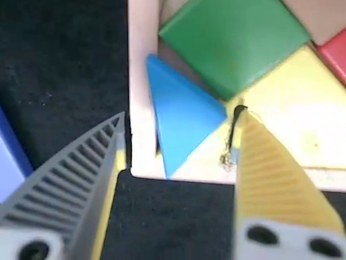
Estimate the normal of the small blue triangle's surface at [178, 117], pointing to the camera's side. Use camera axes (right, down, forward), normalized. [-0.02, 0.54, -0.84]
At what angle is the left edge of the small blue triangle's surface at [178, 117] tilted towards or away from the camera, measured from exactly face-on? 0°
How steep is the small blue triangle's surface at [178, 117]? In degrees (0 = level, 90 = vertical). 2°
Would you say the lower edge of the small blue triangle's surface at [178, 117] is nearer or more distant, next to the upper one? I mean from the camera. More distant
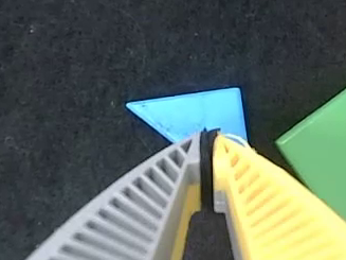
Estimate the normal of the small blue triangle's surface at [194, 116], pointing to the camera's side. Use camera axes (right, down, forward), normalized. [-0.21, 0.02, -0.98]
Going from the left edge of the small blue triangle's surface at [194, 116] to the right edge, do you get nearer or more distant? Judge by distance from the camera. Nearer
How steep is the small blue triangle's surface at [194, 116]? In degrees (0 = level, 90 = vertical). 7°
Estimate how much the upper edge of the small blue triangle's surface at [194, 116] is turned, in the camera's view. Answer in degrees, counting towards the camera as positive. 0
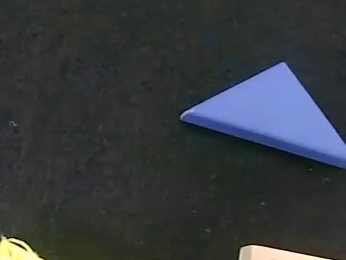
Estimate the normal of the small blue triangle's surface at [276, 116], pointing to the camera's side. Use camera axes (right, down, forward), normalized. [0.29, -0.30, -0.91]
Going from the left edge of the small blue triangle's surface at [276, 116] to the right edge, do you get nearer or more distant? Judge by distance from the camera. More distant
